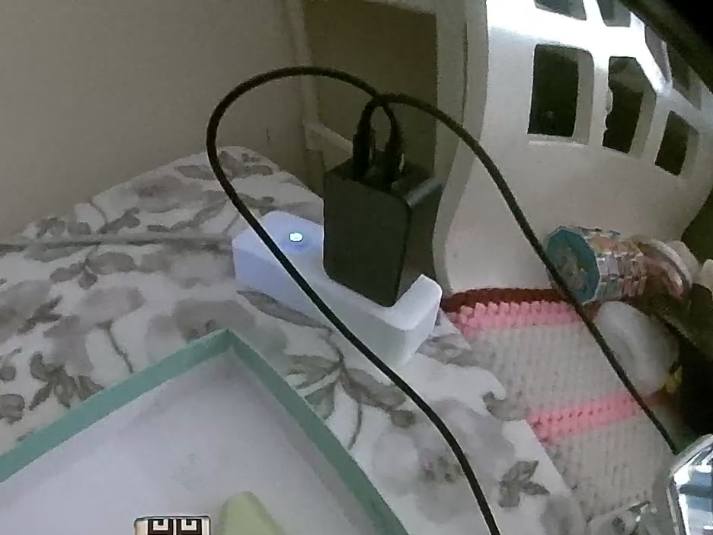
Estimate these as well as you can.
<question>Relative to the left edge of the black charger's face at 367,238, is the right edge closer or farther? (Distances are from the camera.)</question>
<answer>Closer</answer>
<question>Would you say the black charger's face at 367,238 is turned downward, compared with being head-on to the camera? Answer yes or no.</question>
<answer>Yes</answer>
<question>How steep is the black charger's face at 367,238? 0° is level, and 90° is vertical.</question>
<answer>88°</answer>
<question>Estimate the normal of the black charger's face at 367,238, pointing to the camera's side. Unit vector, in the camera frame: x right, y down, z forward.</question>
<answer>(-0.48, 0.52, -0.70)</answer>
